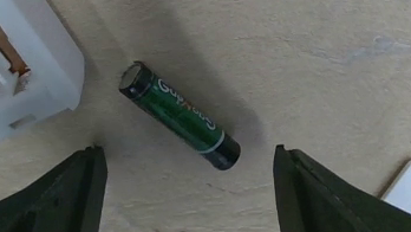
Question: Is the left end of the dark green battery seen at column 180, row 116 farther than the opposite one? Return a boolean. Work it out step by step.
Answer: Ends: left column 125, row 71; right column 235, row 162
Axis, right to left (right, down, forward): [-0.66, -0.55, -0.51]
Result: false

